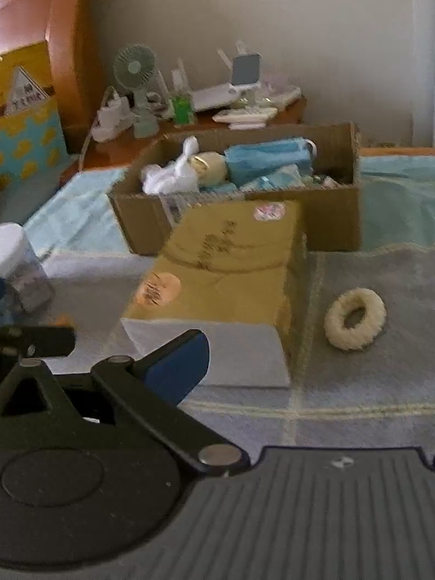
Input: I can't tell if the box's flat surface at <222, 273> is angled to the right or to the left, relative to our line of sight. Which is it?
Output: to the left
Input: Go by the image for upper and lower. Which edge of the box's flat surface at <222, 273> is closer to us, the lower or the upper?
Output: the lower edge
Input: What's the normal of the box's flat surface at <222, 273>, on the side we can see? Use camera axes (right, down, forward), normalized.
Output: (-0.23, -0.73, -0.65)
